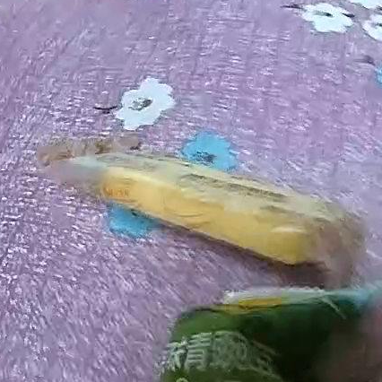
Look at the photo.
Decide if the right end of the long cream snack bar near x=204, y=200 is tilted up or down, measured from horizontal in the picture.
Down.

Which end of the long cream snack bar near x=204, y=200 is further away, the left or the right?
The left end.

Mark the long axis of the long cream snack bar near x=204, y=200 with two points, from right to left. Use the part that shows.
x=359, y=250 and x=49, y=154

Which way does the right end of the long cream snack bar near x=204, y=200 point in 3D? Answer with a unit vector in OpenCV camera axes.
[0.85, 0.26, -0.45]

